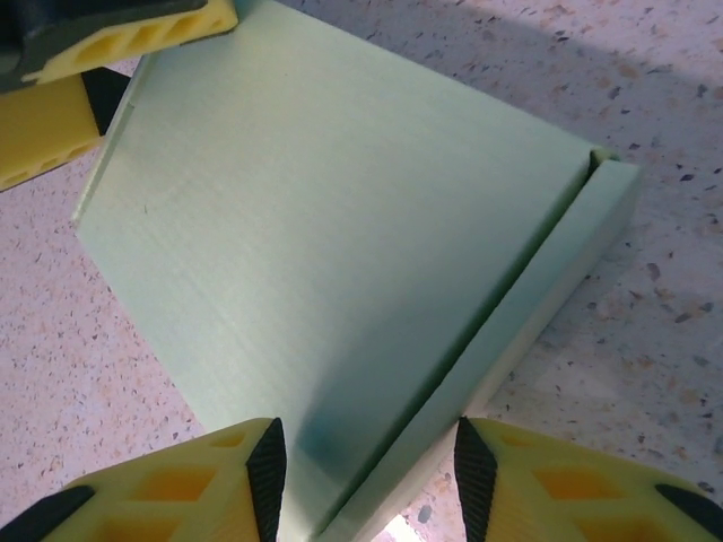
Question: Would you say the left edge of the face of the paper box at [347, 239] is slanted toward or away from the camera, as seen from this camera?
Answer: away

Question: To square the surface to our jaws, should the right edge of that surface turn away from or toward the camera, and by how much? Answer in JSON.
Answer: {"turn": "away", "degrees": 31}

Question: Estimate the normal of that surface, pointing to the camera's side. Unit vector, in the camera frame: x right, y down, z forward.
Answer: x=-0.52, y=-0.14, z=-0.84

